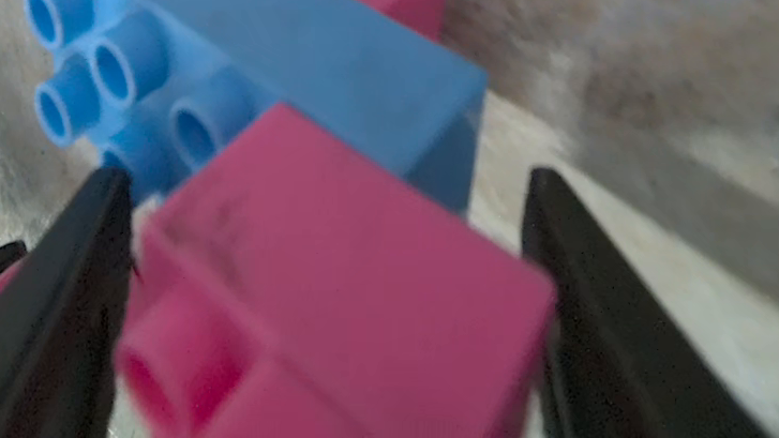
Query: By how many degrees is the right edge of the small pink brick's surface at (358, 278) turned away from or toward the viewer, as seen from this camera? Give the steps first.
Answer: Normal (right, down, forward): [0.08, -0.51, -0.86]
Result: away from the viewer by 3 degrees
